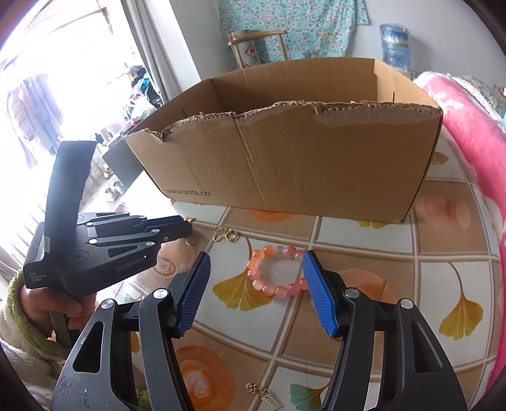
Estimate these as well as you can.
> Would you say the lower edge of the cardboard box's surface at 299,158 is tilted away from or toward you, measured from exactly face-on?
away
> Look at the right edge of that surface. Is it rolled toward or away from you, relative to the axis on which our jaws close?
toward
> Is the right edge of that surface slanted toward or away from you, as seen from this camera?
toward
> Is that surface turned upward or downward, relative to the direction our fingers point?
down
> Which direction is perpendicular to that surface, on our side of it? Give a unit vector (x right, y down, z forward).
x=-0.31, y=0.77, z=-0.56
